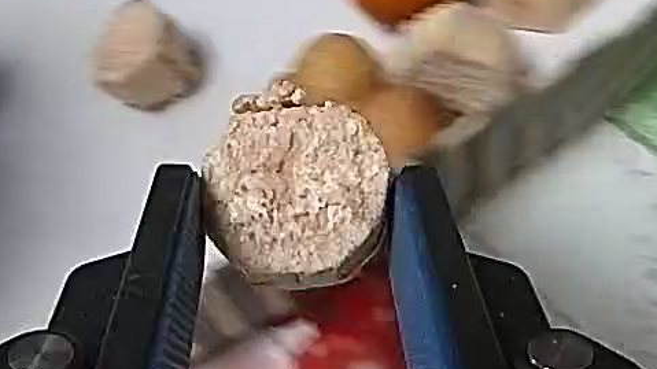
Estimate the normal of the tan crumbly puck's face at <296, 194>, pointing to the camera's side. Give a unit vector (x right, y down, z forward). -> [-0.09, -0.25, -0.97]
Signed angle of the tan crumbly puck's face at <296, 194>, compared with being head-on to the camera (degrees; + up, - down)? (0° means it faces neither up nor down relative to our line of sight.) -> 14
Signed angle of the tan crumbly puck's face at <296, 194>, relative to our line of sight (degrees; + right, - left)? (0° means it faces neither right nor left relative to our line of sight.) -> -7
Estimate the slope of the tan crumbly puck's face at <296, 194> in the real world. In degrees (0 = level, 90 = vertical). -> 18 deg.
